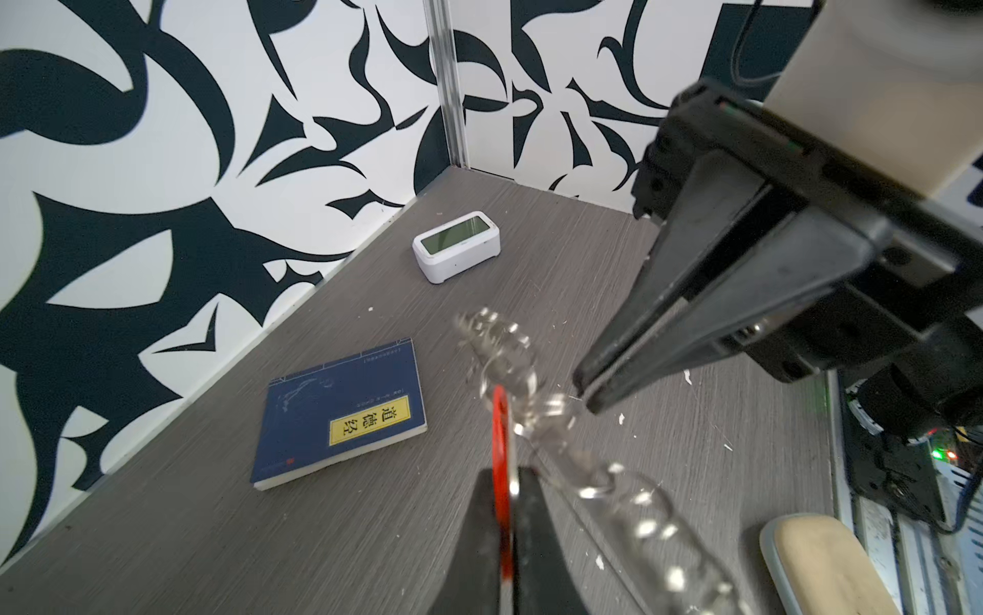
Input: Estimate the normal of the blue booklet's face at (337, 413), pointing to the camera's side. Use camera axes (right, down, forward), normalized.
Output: (-0.07, -0.69, -0.72)
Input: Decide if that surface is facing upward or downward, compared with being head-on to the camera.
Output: Up
